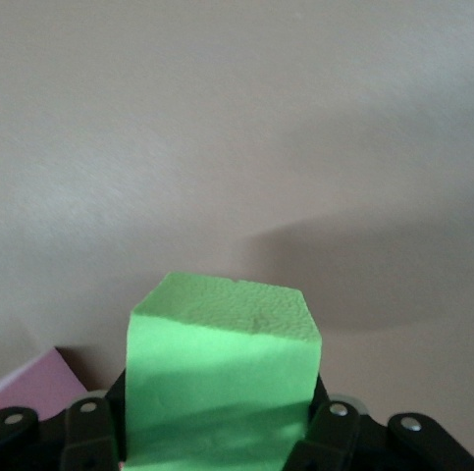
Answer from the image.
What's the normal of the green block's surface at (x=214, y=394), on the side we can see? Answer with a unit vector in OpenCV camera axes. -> (0.00, 0.12, -0.99)
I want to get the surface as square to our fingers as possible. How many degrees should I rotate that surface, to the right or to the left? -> turn it to the left by 2°
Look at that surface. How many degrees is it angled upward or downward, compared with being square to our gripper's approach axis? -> downward by 2°
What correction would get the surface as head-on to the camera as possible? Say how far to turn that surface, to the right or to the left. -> turn it to the right by 3°
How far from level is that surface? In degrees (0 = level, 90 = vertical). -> 8°
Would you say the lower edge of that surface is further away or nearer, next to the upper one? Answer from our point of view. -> further away
